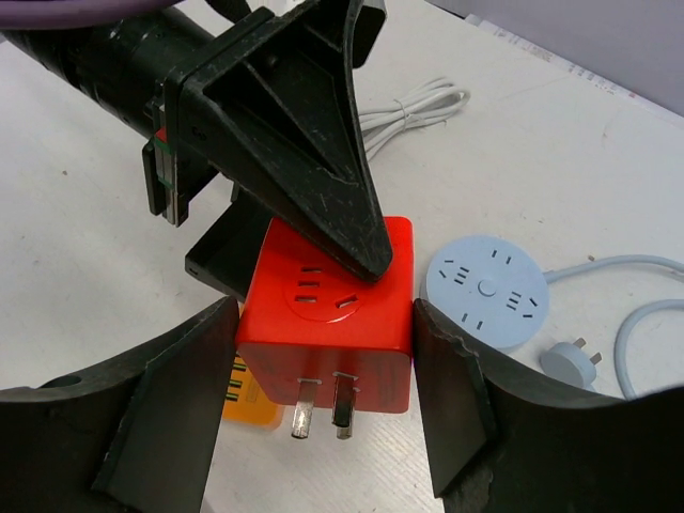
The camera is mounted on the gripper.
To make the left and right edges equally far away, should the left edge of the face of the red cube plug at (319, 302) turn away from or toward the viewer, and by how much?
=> Turn it toward the viewer by 10 degrees
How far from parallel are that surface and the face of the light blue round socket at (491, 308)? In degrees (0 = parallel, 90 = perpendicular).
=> 10 degrees
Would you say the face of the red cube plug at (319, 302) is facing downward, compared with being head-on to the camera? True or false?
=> False
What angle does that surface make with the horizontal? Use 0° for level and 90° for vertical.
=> 10 degrees
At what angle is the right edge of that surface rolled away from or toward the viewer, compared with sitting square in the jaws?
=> Toward by 6 degrees
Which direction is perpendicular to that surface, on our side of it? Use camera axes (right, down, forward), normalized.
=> [-0.11, -0.59, -0.80]
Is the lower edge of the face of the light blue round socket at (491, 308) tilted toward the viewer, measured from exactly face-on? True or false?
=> True
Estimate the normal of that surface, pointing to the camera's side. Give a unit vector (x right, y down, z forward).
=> [-0.01, -0.47, -0.88]
